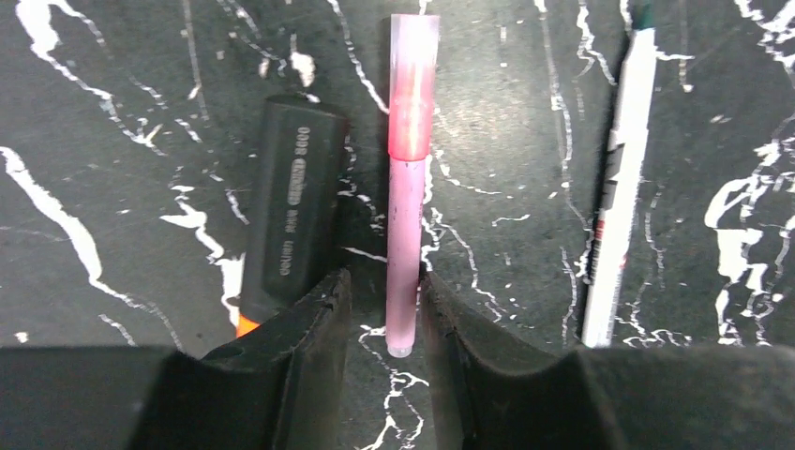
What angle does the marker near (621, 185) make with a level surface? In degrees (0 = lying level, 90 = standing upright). 4 degrees.
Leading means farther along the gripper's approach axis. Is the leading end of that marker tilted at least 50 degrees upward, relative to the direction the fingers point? Yes.
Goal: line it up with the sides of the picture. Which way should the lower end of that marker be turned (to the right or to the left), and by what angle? Turn it right by 9 degrees.
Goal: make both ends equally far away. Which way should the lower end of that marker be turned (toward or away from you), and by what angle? Turn it toward me by 21 degrees.
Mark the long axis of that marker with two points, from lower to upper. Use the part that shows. (594, 347) and (649, 1)
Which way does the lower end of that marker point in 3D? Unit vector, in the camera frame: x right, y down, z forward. (0.08, 0.91, 0.41)
